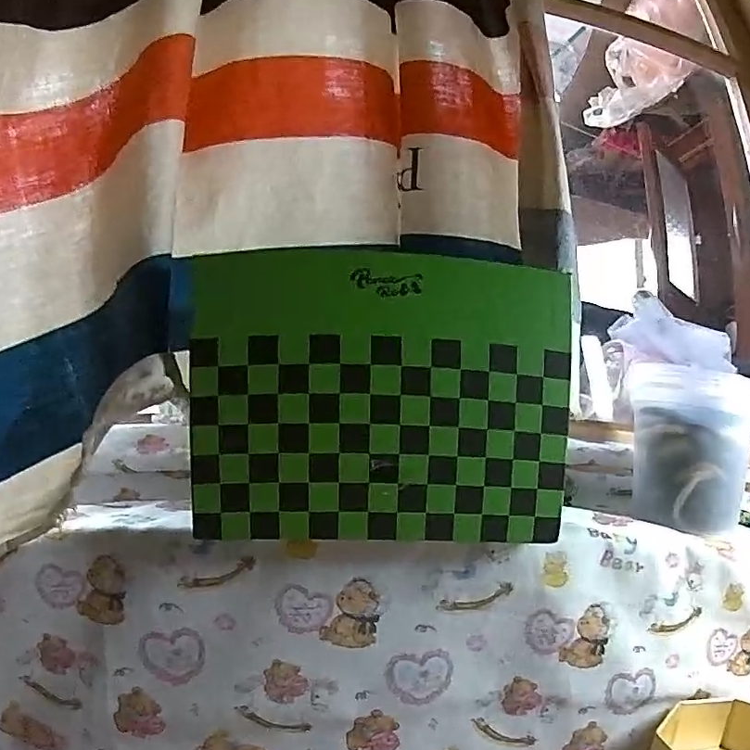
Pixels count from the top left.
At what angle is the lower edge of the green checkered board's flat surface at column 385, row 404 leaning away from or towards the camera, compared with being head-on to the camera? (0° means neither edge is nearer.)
0 degrees
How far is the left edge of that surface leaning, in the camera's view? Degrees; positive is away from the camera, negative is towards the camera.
-6
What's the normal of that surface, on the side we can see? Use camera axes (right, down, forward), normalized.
[0.09, -0.05, -0.99]
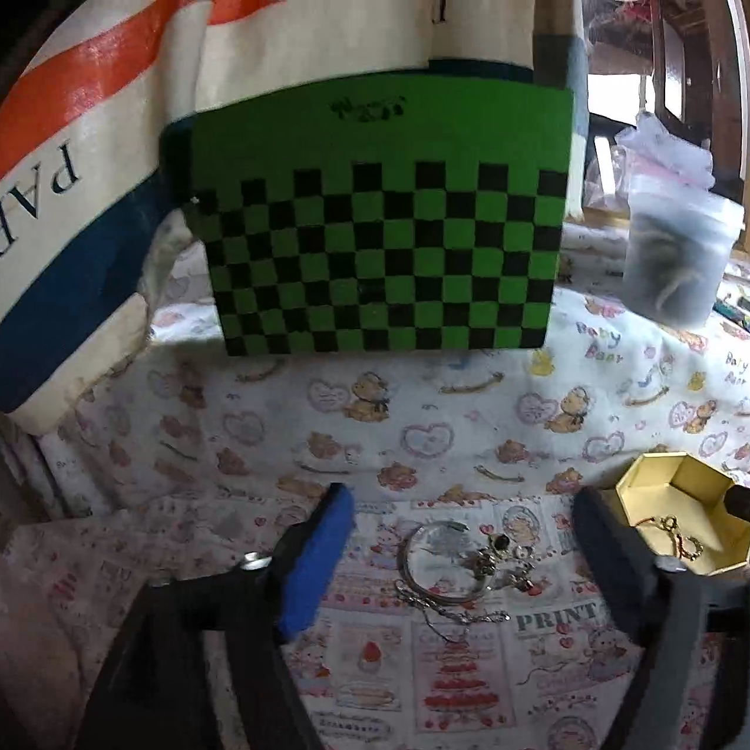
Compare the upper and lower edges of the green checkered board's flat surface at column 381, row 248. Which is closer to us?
upper
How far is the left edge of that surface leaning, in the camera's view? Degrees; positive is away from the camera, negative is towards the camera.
6
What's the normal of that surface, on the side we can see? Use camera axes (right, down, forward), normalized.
[-0.10, 0.55, -0.83]
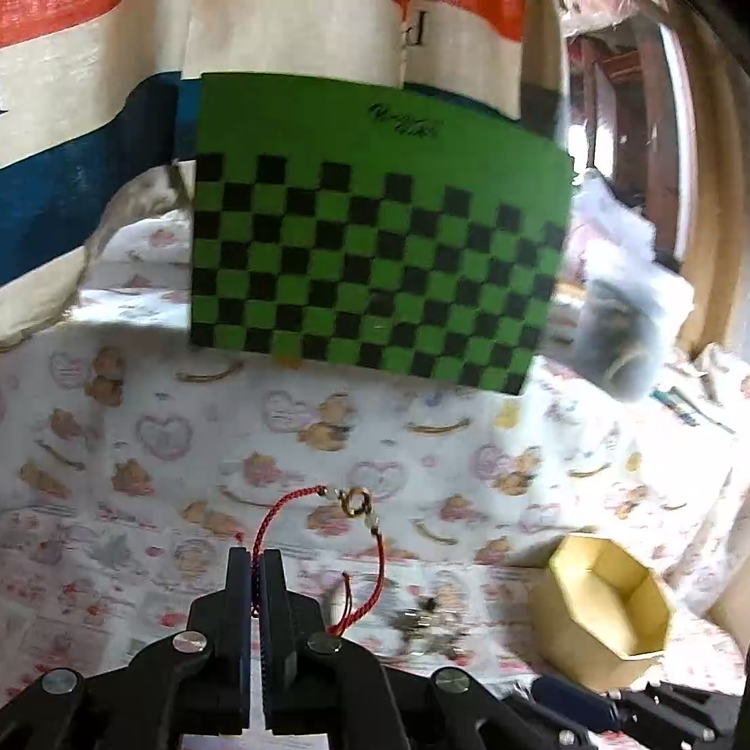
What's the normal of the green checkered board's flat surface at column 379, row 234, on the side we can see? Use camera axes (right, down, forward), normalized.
[0.13, 0.41, -0.90]
